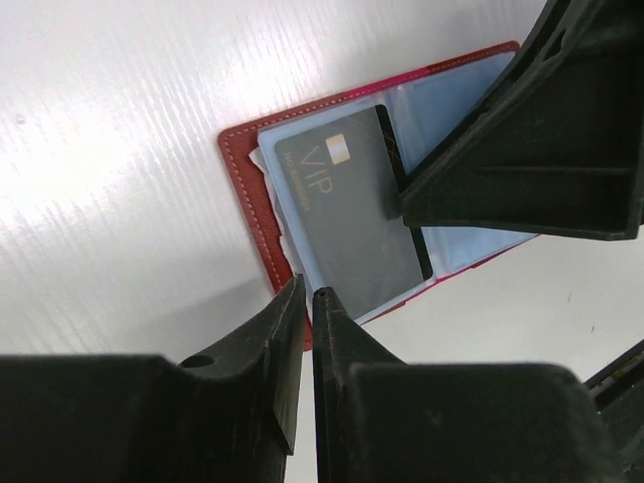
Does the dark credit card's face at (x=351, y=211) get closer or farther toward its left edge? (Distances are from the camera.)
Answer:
Closer
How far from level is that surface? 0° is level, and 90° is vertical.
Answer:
1 deg
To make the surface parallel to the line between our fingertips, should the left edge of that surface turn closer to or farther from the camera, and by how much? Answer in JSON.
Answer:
{"turn": "farther", "degrees": 20}
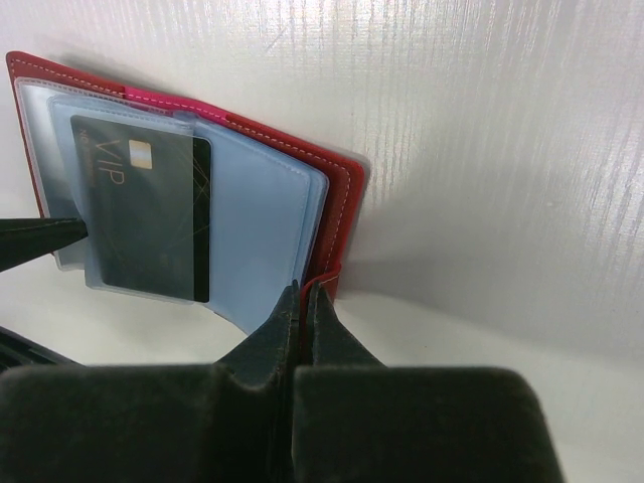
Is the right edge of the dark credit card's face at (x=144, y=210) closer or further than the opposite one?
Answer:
Closer
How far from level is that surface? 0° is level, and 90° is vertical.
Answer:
18 deg
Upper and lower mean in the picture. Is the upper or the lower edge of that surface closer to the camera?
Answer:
Upper
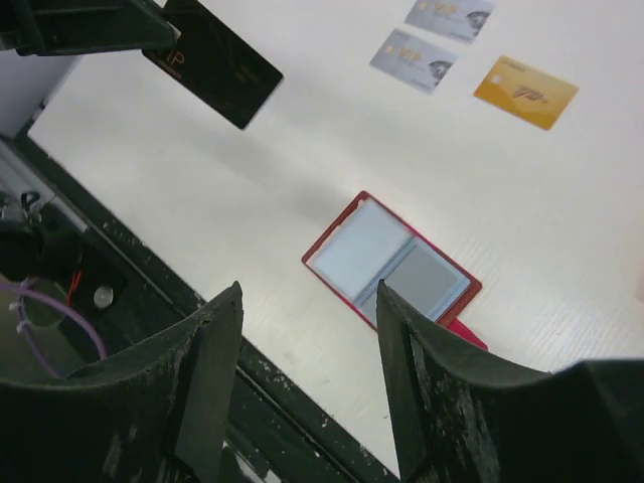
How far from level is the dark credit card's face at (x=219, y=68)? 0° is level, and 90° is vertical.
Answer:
45 deg
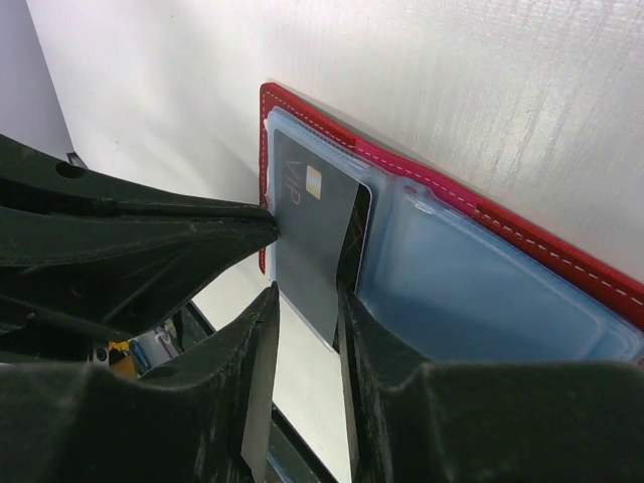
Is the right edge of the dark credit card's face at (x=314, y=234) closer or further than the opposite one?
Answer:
Closer
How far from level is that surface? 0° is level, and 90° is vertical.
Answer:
2 deg
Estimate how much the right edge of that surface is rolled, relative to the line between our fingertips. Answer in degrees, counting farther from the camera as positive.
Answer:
-51
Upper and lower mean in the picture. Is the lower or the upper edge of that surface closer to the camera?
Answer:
Upper
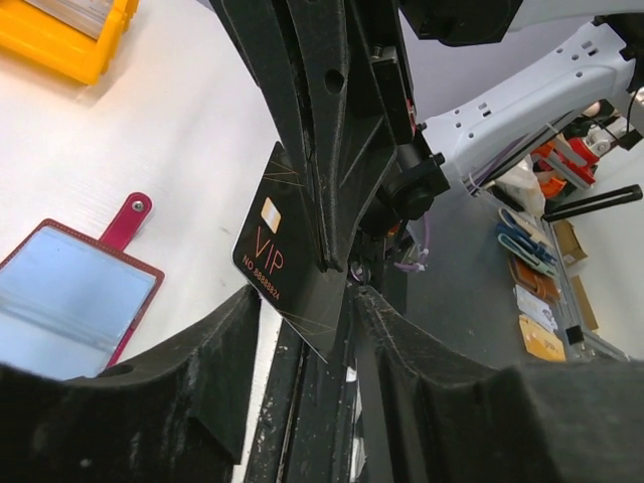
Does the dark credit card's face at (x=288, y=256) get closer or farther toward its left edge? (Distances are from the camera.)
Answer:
Closer
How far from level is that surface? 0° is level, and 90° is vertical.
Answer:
36 deg
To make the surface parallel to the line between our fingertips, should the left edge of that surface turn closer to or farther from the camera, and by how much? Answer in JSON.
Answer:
{"turn": "farther", "degrees": 65}
